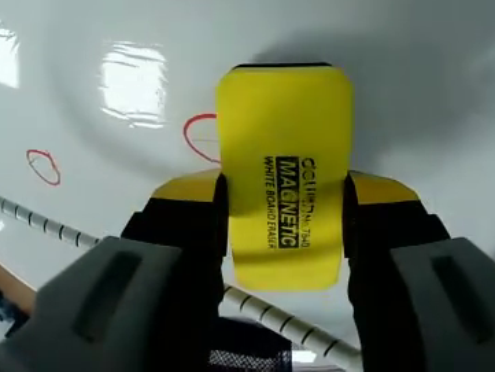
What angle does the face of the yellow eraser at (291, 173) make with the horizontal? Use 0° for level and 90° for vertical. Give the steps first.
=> Normal (right, down, forward): x=-0.16, y=0.47, z=-0.87
Up: x=-0.12, y=0.55, z=-0.83
Result: 6°
